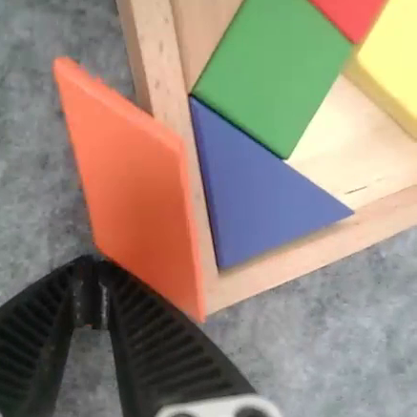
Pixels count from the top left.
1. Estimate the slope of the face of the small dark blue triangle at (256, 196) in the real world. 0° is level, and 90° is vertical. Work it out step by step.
Normal (right, down, forward): [0.55, 0.26, -0.79]
Up: [0.55, 0.26, -0.79]
Result: 0 degrees
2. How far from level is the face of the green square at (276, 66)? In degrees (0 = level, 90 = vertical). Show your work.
Normal (right, down, forward): [0.53, 0.26, -0.81]
Up: [0.55, 0.26, -0.79]
Result: 2 degrees
